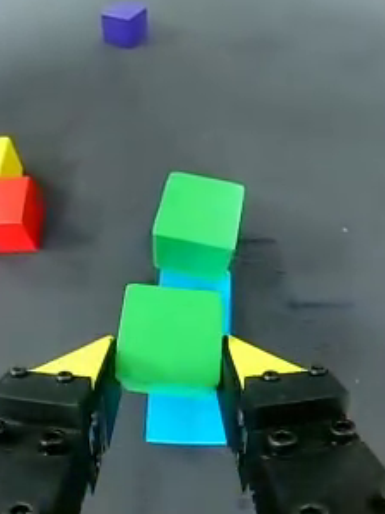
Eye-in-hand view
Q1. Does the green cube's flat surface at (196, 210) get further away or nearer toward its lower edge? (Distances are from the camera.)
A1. nearer

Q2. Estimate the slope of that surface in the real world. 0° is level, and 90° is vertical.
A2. 1 degree

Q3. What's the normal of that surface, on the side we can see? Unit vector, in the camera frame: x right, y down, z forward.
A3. [0.06, -0.42, -0.90]

